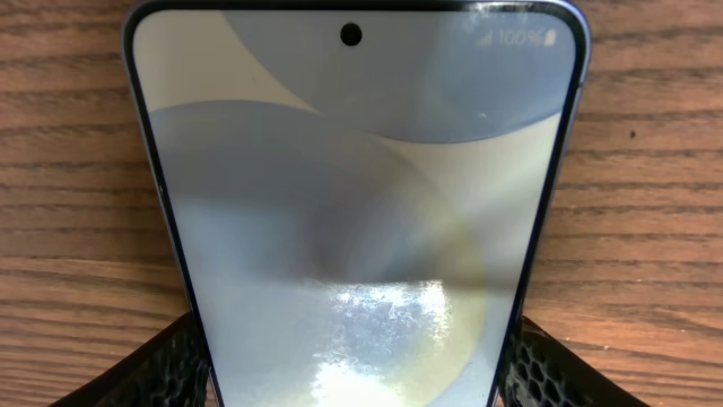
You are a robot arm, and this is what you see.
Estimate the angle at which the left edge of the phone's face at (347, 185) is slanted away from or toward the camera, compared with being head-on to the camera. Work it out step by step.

Normal (right, down, forward): [-0.01, 0.43, -0.90]
Result: Away by 3 degrees

